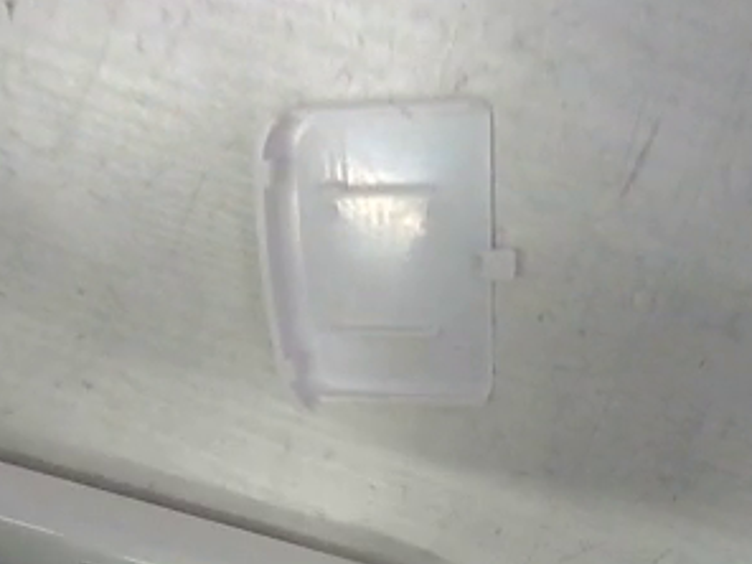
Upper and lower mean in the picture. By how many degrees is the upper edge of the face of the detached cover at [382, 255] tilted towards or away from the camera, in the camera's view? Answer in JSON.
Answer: {"direction": "towards", "degrees": 19}
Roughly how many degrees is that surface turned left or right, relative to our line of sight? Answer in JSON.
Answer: {"direction": "left", "degrees": 12}
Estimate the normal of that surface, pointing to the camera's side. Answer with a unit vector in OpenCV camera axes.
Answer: x=-0.20, y=0.34, z=-0.92
